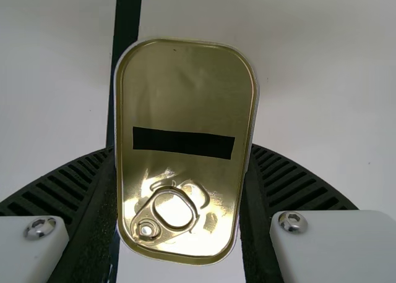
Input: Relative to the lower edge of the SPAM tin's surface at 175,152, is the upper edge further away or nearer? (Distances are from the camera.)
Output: Nearer.
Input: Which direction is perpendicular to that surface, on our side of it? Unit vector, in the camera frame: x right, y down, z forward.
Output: (-0.06, 0.20, -0.98)
